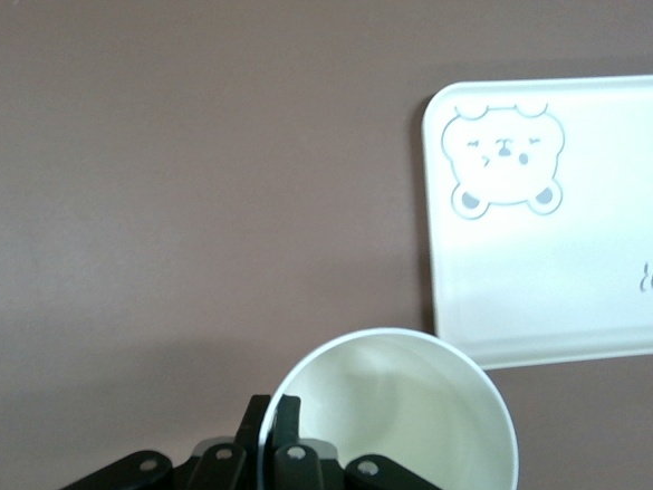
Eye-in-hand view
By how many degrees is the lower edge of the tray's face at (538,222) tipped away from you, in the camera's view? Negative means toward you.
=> -6
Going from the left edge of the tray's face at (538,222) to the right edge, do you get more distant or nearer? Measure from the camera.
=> more distant
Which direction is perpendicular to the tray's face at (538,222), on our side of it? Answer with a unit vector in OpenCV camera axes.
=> (0.15, -0.05, -0.99)
